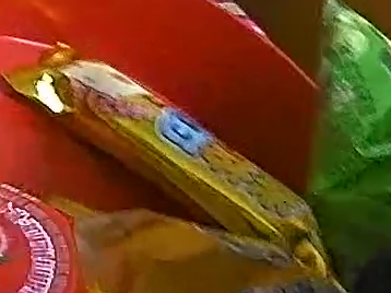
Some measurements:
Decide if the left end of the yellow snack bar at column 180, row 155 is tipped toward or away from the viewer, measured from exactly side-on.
Away.
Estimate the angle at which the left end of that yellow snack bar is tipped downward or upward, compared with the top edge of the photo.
Up by 33 deg.
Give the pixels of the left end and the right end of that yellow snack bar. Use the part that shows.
column 19, row 56 and column 336, row 260
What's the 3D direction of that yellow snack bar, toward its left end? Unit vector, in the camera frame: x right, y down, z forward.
(-0.84, -0.52, 0.17)
